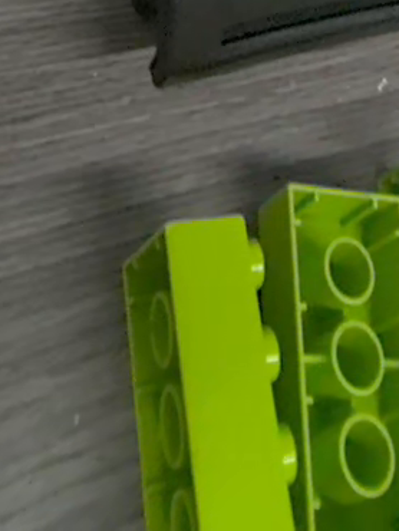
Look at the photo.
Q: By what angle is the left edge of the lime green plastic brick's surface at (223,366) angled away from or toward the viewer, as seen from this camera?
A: 23 degrees toward.
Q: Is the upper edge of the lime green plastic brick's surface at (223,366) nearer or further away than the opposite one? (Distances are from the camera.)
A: Further away.
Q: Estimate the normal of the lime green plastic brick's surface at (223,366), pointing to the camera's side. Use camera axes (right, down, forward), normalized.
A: (0.36, -0.24, -0.90)
